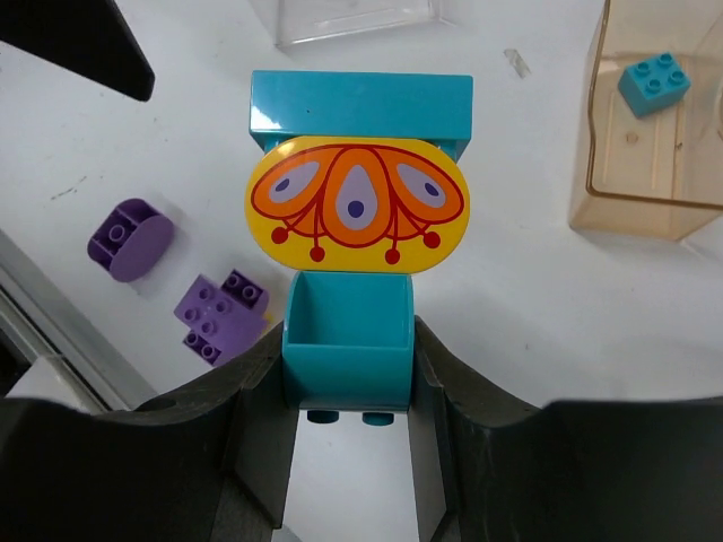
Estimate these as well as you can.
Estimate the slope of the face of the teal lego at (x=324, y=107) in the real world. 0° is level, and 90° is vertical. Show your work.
Normal (right, down, forward): (-0.07, 0.00, -1.00)
Up: (-0.22, -0.26, -0.94)
Result: 18 deg.

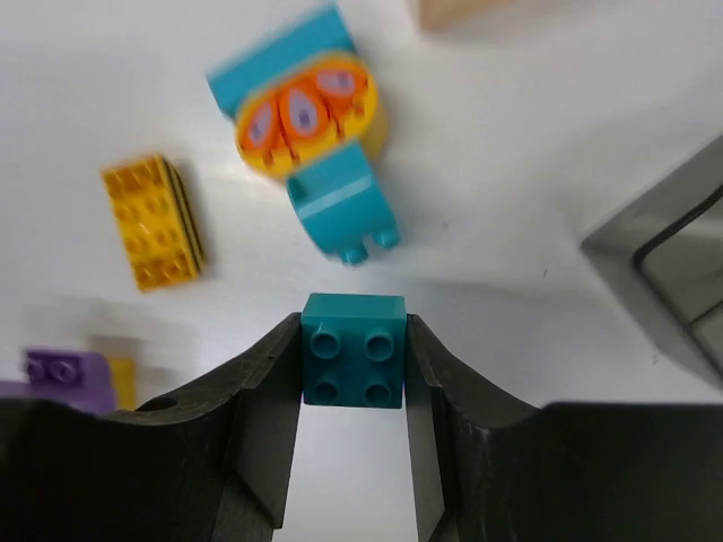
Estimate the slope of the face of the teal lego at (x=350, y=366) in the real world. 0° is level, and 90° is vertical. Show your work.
Normal (right, down, forward): (-0.01, 0.28, -0.96)
Up: (-0.11, 0.15, -0.98)
Result: 9 deg.

